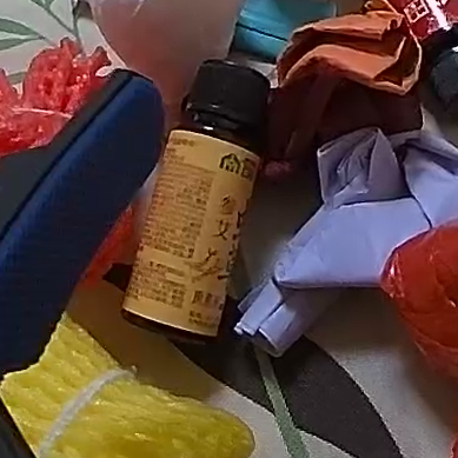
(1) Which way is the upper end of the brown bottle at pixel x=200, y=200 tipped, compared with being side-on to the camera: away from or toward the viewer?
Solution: away
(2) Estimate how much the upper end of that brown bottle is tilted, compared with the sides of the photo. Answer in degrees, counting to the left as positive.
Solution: -15
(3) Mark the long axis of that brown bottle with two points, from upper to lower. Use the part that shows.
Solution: x=239, y=65 and x=165, y=334
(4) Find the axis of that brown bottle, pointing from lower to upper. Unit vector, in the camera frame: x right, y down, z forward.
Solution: (0.26, -0.96, 0.13)
